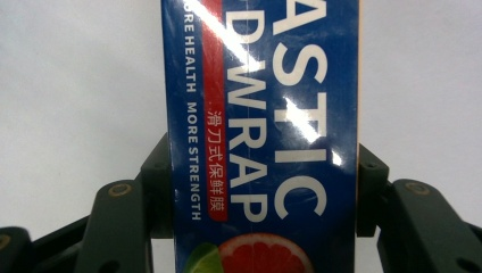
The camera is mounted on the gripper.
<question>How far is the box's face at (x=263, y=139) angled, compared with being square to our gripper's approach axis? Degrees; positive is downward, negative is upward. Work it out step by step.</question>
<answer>Normal (right, down, forward): x=0.00, y=0.09, z=-1.00
Fingers: x=-0.01, y=-0.31, z=0.95
Result: -13</answer>
